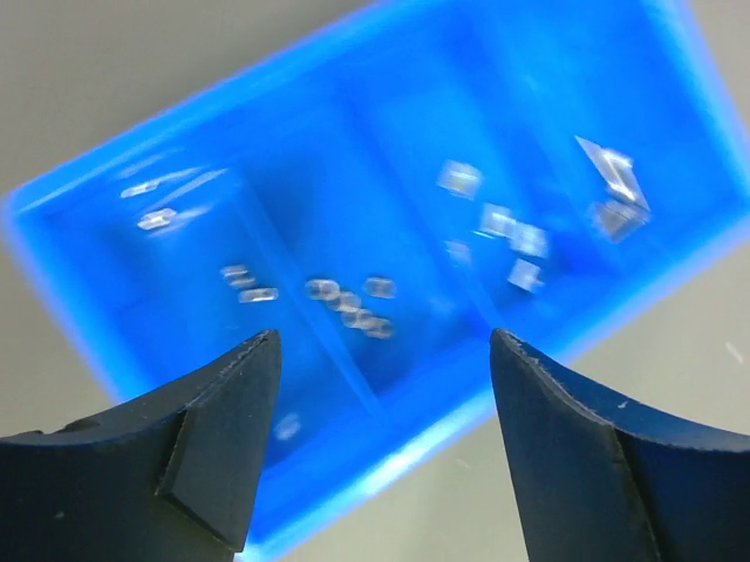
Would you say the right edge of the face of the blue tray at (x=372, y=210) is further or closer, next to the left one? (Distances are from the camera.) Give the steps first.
Normal (right, down, forward): (0.16, 0.02, -0.99)
Result: Further.
